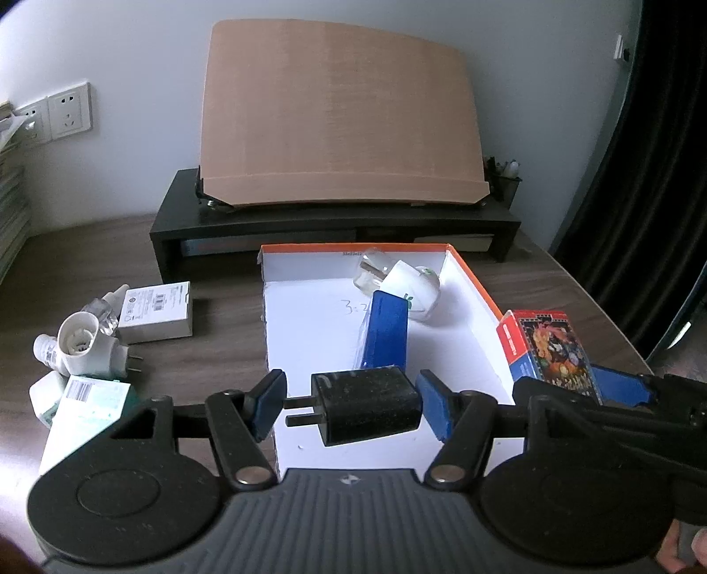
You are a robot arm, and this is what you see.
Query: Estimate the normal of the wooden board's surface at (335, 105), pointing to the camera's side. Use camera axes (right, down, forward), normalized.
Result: [0.30, 0.10, -0.95]
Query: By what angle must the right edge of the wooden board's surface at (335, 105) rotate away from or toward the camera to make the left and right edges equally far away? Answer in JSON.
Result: {"turn": "toward", "degrees": 16}
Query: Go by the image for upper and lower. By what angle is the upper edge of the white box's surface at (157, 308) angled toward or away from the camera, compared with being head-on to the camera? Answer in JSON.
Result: {"direction": "away", "degrees": 48}
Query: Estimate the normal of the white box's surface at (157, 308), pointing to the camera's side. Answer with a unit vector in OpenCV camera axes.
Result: [0.14, -0.76, -0.64]
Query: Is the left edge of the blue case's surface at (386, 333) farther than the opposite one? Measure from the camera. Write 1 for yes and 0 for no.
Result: 0
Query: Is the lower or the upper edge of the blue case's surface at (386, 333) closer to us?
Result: the lower edge
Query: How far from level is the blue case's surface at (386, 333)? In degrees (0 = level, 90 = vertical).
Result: 9 deg
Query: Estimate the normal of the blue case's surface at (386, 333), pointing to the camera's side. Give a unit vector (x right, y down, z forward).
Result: [0.27, -0.70, -0.66]
